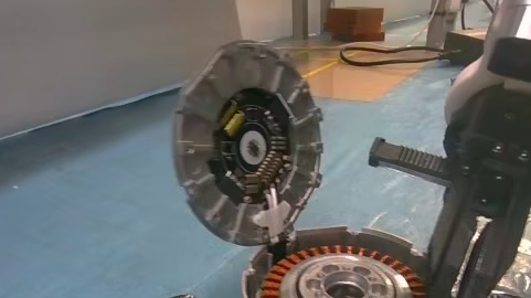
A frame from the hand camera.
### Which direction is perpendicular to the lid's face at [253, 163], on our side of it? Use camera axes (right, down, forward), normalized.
x=0.48, y=0.00, z=-0.88

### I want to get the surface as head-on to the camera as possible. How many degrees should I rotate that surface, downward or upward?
turn it up by 2°

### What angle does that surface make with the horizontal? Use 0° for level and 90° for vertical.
75°

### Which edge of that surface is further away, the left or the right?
right

